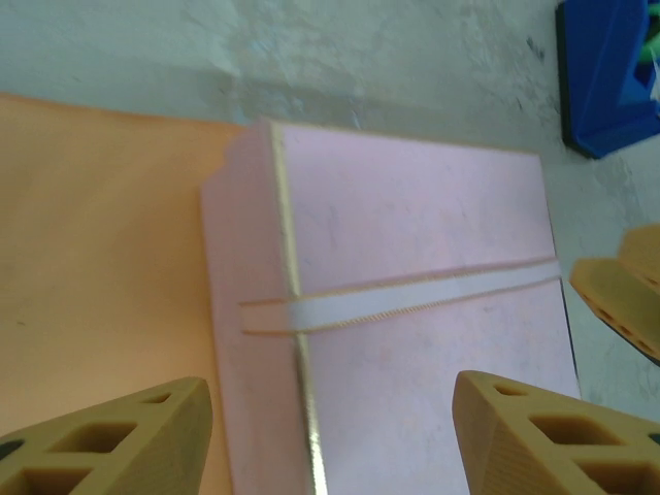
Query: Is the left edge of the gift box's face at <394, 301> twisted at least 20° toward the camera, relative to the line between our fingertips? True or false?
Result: true
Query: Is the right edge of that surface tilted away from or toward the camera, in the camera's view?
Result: away
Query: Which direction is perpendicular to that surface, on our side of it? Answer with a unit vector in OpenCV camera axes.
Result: [0.56, -0.12, -0.82]
